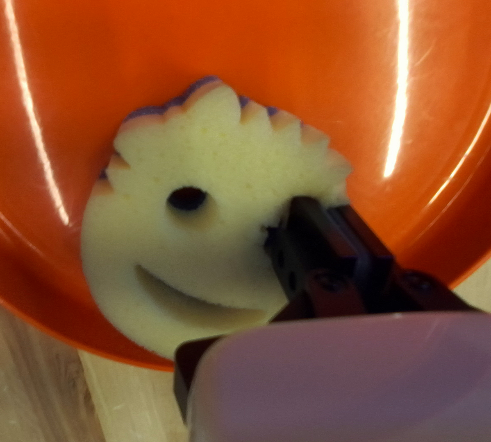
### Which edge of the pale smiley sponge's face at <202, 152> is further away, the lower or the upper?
Lower.

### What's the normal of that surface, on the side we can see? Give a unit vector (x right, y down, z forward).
(0.09, 0.40, -0.91)

